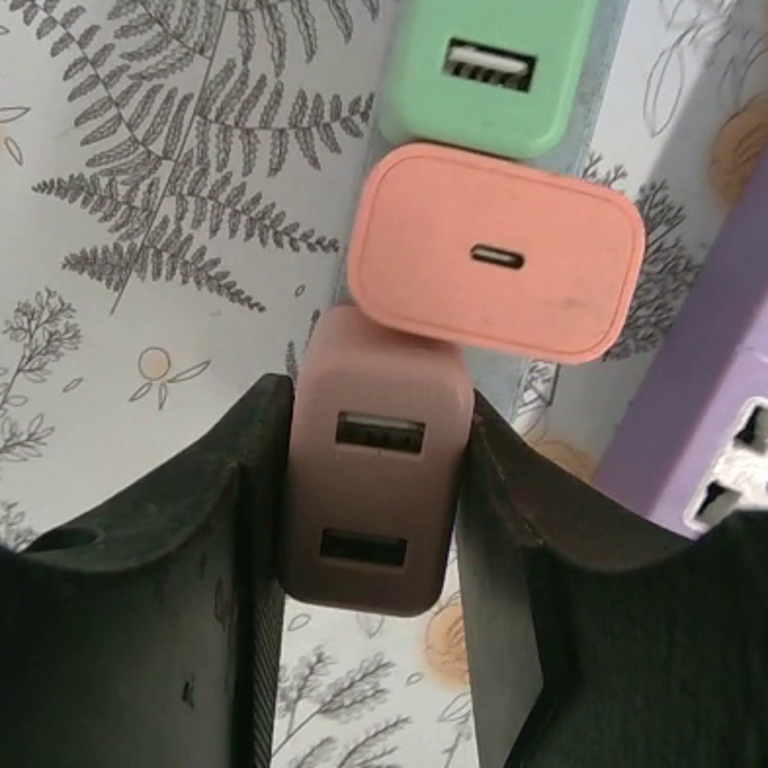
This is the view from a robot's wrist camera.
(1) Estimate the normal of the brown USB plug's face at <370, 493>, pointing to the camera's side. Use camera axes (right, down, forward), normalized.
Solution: [-0.01, 0.28, -0.96]
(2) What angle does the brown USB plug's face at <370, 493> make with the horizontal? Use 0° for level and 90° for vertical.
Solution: 5 degrees
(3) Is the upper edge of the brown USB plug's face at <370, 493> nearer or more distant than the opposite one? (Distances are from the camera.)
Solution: nearer
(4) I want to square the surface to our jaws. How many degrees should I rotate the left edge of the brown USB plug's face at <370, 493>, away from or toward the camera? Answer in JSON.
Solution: {"turn": "toward", "degrees": 1}
